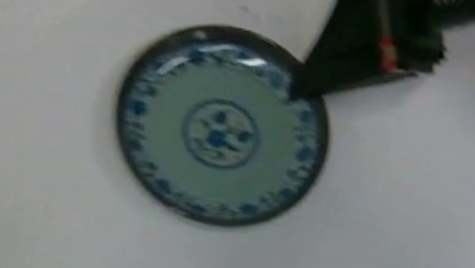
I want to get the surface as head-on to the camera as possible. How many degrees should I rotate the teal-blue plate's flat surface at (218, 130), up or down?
Turn it down by 27°
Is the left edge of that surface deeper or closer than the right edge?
Closer
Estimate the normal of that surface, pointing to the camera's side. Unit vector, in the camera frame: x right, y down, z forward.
[0.24, -0.44, -0.87]
